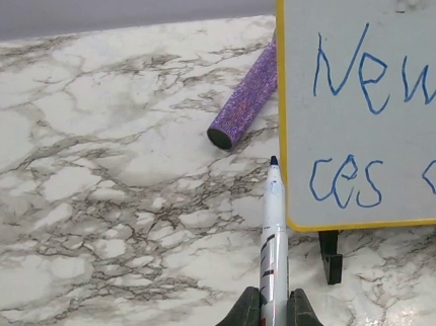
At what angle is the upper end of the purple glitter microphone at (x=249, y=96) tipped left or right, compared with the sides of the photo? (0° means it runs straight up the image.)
right by 31 degrees
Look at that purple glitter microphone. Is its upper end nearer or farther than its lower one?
farther
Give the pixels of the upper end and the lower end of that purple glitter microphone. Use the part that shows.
(x=282, y=42) and (x=218, y=147)
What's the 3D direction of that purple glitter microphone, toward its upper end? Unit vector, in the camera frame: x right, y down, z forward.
[0.44, -0.73, 0.53]
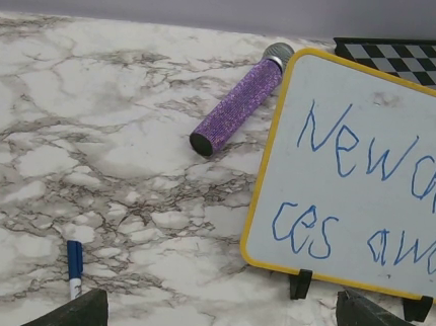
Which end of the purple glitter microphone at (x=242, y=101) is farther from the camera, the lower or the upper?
the upper end
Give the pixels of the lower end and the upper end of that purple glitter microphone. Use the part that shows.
(x=197, y=152) and (x=290, y=46)
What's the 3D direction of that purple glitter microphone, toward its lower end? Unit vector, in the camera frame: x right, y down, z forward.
[-0.50, 0.61, -0.62]
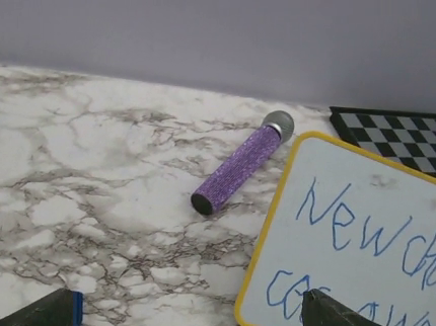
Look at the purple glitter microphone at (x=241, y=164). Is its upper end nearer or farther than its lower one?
farther
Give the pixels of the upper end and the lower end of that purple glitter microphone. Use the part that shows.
(x=289, y=115) and (x=196, y=210)
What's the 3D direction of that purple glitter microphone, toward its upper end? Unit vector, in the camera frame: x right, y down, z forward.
[0.53, -0.49, 0.69]
